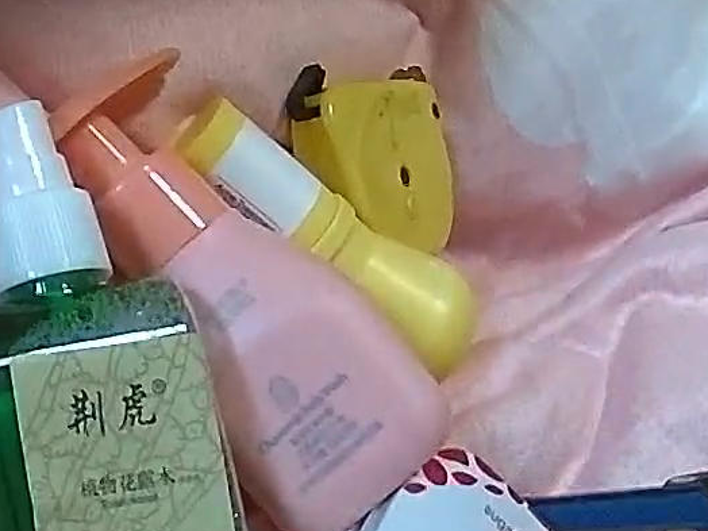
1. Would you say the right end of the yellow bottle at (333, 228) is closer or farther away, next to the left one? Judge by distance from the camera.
Farther away.
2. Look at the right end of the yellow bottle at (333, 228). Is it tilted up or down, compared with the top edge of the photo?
Down.
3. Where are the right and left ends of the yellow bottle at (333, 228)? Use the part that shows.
(474, 341) and (185, 123)
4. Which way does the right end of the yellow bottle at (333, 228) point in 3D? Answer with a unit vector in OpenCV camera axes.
[0.78, 0.58, 0.23]
